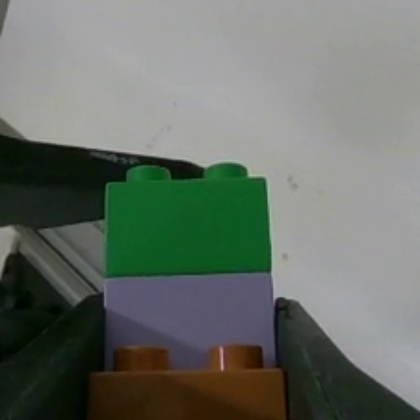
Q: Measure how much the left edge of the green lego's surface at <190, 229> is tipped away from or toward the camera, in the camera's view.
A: 3 deg away.
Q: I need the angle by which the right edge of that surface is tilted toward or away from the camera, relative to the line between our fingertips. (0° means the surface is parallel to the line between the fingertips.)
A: 1 deg toward.
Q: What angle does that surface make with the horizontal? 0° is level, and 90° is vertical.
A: 48 deg.
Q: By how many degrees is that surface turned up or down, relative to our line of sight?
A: 20 deg up.
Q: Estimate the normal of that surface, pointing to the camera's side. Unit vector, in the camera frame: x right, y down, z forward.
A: x=-0.03, y=-0.37, z=-0.93
